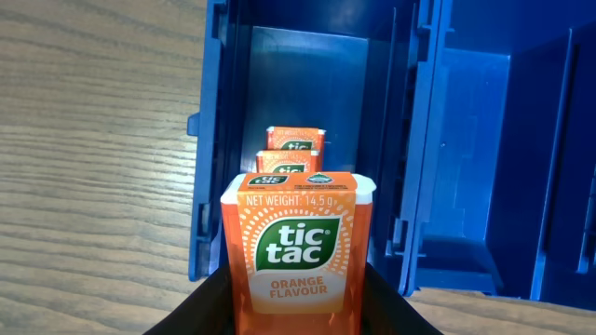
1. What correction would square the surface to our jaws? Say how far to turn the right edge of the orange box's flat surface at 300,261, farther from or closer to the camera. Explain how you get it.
Normal (right, down, forward): (0.01, 0.26, -0.97)
Line between the fingertips: (1.00, 0.01, -0.04)
Result: Turn it closer to the camera by 3 degrees
